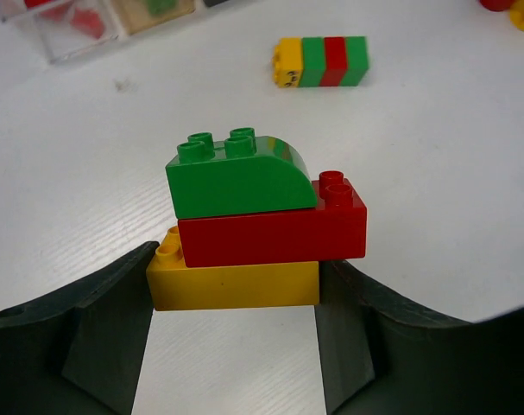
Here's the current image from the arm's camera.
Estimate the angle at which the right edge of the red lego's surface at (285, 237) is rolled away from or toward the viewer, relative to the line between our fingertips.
2 deg toward the viewer.
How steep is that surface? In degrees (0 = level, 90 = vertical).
33 deg.
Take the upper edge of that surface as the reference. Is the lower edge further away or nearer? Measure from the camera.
Further away.
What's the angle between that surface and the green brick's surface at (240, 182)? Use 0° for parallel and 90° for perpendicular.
1 deg.
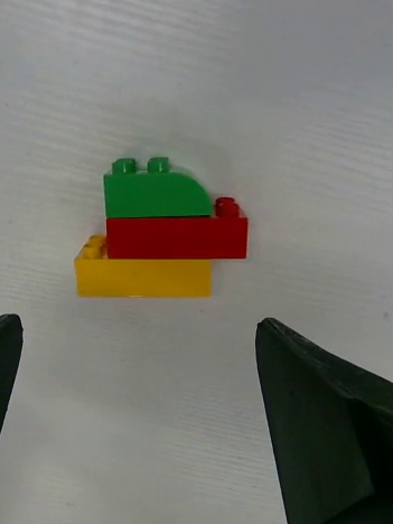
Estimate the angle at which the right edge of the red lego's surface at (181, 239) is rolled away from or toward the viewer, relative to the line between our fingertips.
2 deg toward the viewer.
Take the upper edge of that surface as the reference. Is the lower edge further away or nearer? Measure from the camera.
Further away.
